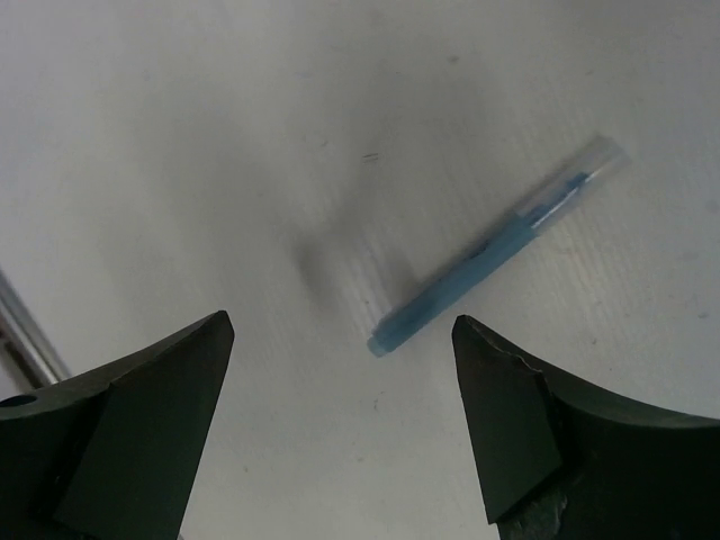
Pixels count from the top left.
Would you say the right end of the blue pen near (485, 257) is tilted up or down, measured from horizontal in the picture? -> up
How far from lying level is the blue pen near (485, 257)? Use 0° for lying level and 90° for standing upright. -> 3 degrees
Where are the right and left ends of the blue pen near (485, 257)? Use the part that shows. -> (618, 146) and (371, 351)
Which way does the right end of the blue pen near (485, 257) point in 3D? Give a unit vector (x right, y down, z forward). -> (0.69, -0.64, -0.32)
